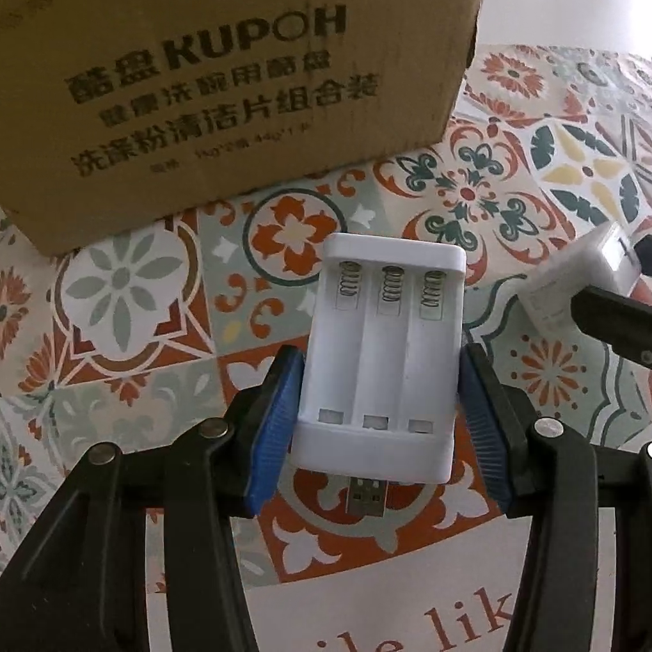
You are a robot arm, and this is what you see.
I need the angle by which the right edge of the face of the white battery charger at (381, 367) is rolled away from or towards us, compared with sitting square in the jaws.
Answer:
1° towards us
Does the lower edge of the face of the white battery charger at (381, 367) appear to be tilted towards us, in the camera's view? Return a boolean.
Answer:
True
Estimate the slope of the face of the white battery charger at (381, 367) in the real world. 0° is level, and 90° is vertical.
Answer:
6°
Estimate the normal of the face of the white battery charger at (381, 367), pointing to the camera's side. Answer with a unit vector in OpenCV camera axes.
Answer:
x=-0.13, y=-0.24, z=-0.96
